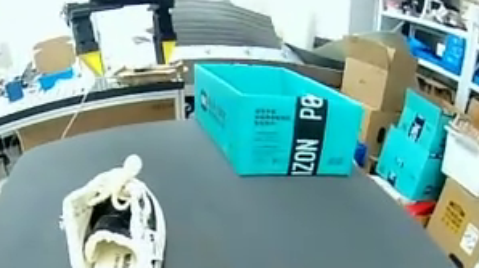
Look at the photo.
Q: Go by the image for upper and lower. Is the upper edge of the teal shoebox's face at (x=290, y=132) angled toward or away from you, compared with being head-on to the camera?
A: toward me
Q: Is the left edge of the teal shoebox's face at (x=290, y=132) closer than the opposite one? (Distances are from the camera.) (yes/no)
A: yes
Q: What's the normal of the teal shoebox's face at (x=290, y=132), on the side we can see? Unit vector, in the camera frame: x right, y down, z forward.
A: x=0.30, y=0.34, z=-0.89
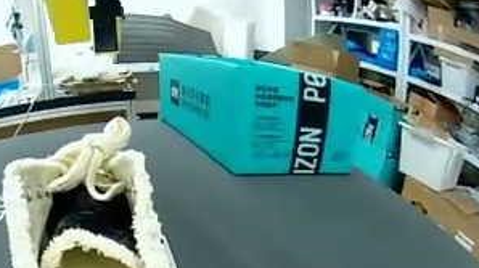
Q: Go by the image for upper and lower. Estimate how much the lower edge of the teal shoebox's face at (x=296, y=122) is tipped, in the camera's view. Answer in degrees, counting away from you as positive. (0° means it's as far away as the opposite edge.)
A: 18
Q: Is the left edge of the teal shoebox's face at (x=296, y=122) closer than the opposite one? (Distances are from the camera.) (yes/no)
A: yes
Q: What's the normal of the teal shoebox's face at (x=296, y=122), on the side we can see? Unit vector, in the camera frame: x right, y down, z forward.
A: x=0.46, y=0.26, z=-0.85
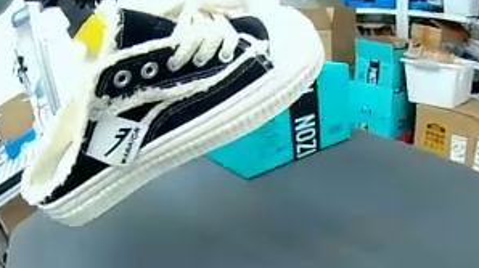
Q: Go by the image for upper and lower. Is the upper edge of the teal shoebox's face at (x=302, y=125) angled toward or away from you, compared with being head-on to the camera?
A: toward me
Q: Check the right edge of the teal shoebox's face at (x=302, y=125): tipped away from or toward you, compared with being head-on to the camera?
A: away from me
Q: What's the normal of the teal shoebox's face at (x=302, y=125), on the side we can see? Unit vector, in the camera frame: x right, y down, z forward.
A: x=0.49, y=0.20, z=-0.85
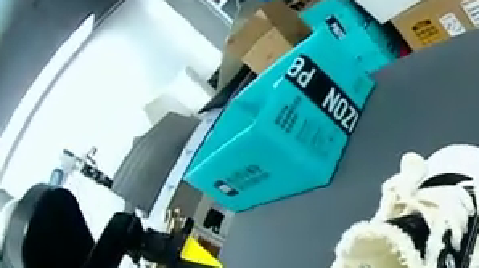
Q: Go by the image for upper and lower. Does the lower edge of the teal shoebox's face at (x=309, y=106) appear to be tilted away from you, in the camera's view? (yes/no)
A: no
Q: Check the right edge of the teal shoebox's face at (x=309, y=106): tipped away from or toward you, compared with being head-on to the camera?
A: away from me
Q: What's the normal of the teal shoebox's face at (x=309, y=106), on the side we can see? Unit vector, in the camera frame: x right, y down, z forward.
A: x=0.41, y=-0.28, z=-0.87
